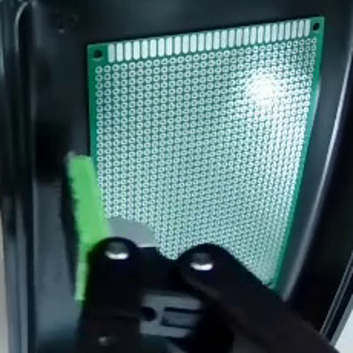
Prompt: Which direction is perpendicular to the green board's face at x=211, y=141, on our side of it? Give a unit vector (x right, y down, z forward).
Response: (0.34, 0.55, -0.76)

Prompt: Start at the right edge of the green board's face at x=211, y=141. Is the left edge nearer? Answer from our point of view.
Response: yes

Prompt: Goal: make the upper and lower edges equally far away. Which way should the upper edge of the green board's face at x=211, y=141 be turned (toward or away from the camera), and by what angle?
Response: turn it away from the camera by 33°

